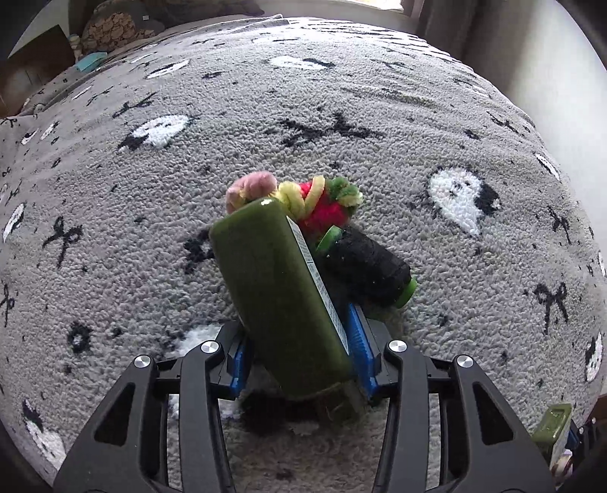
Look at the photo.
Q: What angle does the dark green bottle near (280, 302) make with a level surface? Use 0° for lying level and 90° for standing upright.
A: 17 degrees
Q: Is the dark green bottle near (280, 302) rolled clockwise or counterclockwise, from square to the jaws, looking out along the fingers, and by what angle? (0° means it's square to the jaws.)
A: counterclockwise by 27 degrees
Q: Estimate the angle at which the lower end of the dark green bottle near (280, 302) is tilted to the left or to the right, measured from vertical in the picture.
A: to the right by 25 degrees
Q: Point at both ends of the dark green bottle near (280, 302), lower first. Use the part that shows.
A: (326, 392) and (238, 207)
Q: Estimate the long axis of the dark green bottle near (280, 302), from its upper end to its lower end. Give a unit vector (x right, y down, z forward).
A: (0.42, 0.90, -0.09)
